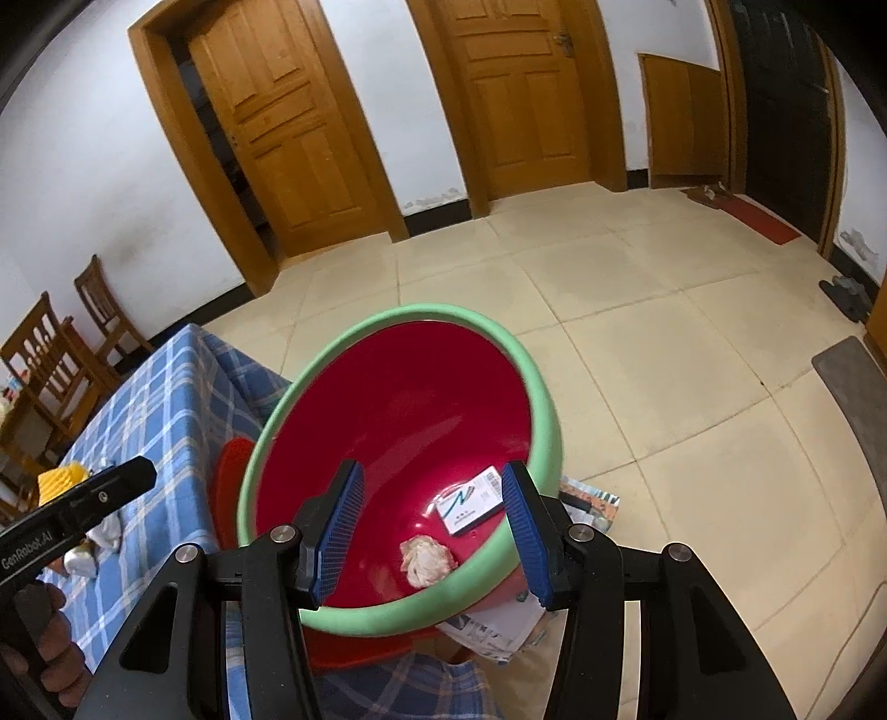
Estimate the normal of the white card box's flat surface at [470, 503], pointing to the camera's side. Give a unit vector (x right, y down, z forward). x=-0.42, y=-0.62, z=-0.67
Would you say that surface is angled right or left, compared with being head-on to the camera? Left
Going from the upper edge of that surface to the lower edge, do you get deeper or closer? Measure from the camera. Closer
